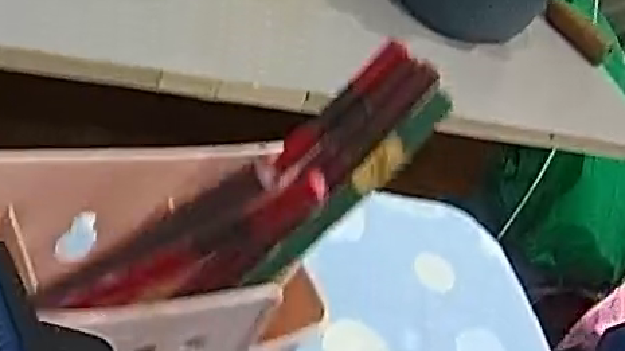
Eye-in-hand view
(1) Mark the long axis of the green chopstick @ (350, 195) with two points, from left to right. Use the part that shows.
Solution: (247, 287) and (448, 97)
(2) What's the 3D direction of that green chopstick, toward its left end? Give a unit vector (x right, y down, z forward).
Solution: [-0.72, 0.65, 0.24]
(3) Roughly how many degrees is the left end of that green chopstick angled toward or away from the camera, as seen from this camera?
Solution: 13° away
